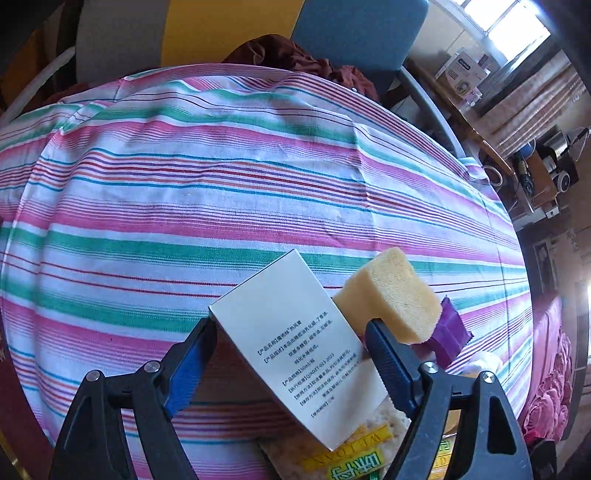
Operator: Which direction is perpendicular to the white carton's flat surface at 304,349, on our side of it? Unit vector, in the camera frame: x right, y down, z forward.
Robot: x=0.36, y=-0.41, z=-0.84
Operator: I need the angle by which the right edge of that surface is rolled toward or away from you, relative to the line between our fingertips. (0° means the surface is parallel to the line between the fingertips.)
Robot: 19 degrees away
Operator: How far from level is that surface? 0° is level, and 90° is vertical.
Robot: 4 degrees
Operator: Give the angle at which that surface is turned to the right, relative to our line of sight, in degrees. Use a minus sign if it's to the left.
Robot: 23
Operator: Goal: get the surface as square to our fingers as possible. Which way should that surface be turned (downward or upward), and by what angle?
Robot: turn it 37 degrees down
